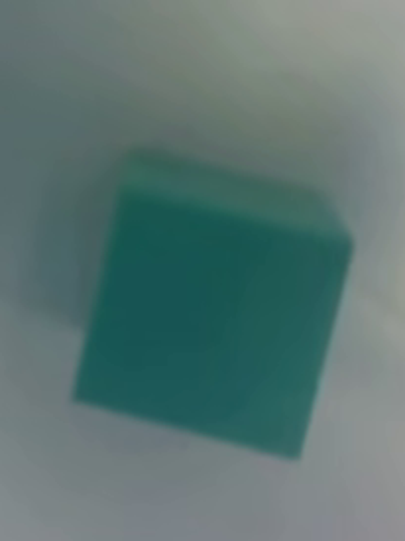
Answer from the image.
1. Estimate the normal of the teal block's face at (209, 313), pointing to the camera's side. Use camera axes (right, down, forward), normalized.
x=-0.01, y=0.29, z=-0.96
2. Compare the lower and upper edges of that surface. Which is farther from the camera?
lower
